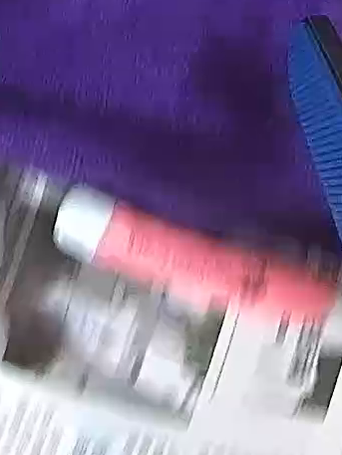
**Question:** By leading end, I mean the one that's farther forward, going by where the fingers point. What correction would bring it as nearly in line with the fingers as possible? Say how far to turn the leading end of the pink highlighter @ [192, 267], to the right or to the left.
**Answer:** Turn it to the right by 70°.

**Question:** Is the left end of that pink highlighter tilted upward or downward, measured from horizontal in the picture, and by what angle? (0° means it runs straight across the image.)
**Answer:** Upward by 18°.

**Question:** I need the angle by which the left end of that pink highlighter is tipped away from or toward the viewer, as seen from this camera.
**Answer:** 0°.

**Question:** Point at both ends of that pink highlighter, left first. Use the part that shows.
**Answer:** [55, 215] and [333, 305]

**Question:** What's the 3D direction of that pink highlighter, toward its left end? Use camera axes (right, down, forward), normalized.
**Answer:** [-0.94, -0.35, 0.06]

